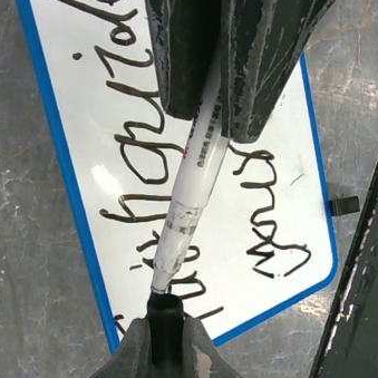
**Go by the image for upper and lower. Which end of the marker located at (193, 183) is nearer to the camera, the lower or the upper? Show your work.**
Ends: upper (227, 62); lower (161, 294)
Axis, lower to upper (right, down, forward): (0.25, -0.89, -0.38)
Result: upper

